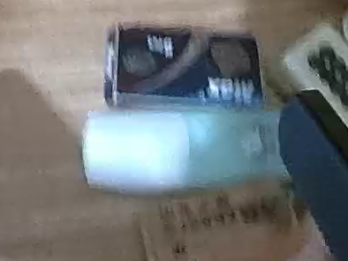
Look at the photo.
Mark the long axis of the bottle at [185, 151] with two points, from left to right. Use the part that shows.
[82, 155] and [286, 142]
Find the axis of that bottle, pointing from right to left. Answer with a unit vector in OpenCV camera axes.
x=-0.98, y=0.04, z=-0.22
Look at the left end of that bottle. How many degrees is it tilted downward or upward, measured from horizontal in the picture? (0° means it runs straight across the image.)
down by 4°
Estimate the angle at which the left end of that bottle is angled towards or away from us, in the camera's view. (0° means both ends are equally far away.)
towards by 14°
